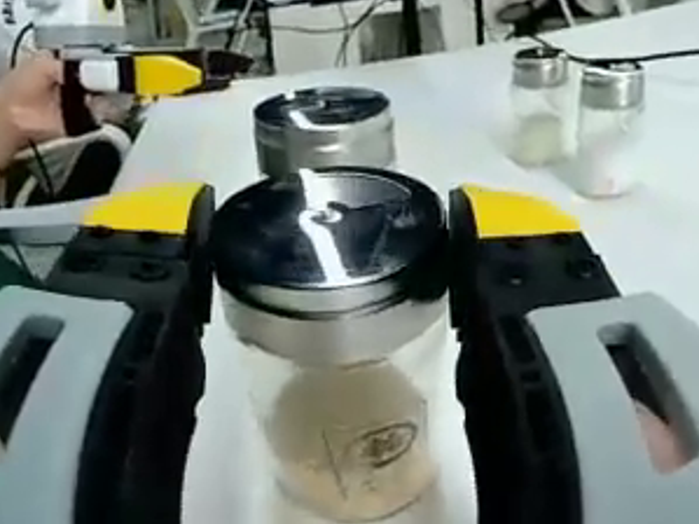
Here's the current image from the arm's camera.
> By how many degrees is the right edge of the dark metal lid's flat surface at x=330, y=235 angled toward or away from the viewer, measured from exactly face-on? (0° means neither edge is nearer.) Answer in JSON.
{"direction": "toward", "degrees": 4}
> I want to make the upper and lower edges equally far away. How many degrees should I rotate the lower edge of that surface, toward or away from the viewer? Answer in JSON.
{"turn": "away", "degrees": 50}
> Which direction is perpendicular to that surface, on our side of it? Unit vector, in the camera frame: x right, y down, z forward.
x=-0.03, y=-0.73, z=-0.68
